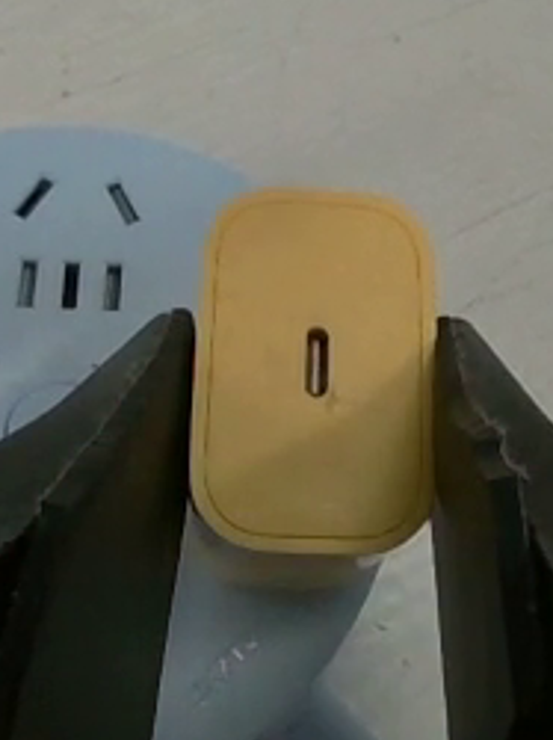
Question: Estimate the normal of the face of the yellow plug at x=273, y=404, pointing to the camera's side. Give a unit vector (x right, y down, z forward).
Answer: (0.07, -0.22, -0.97)

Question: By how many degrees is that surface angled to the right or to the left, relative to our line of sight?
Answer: to the right by 4 deg

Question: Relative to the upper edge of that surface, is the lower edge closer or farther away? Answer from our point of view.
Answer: closer

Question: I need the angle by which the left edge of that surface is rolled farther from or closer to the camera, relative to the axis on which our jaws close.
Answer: closer to the camera by 8 deg

